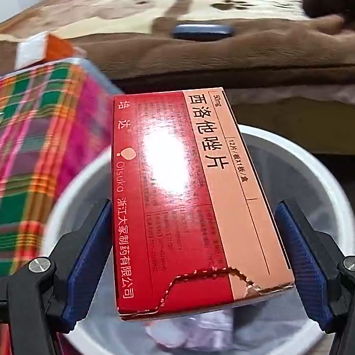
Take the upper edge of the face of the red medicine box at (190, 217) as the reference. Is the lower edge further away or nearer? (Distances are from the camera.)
Nearer.
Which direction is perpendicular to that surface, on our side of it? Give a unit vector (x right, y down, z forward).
x=-0.02, y=-0.58, z=-0.81
